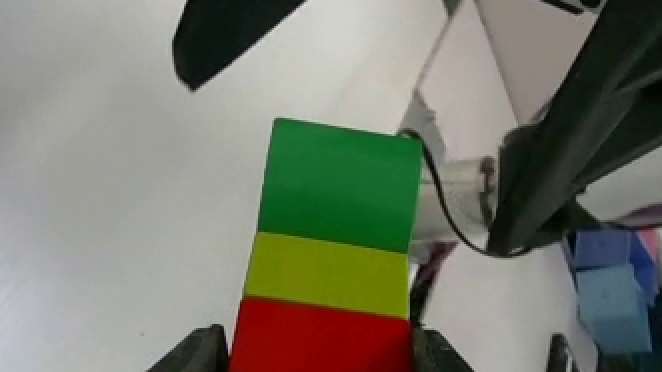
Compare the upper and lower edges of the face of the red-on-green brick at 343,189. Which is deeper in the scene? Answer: the upper edge
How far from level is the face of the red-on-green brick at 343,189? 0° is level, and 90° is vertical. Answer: 53°
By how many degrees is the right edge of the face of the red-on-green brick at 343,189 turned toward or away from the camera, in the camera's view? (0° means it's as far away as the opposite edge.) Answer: 5° away from the camera
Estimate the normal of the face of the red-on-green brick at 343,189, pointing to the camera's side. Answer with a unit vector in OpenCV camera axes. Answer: (0.07, -0.26, -0.96)
